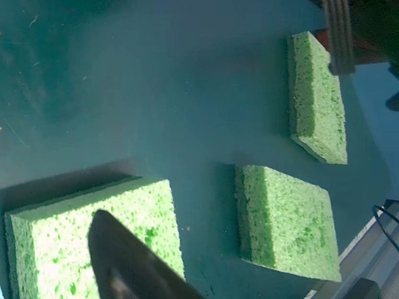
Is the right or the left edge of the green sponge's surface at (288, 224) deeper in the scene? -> right
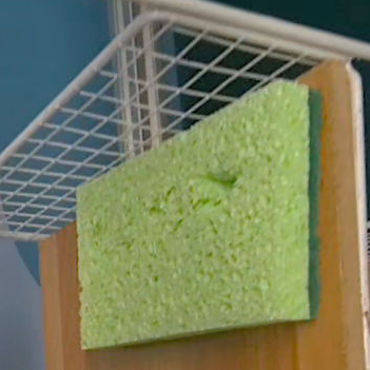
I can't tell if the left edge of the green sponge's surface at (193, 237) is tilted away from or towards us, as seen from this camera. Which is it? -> away
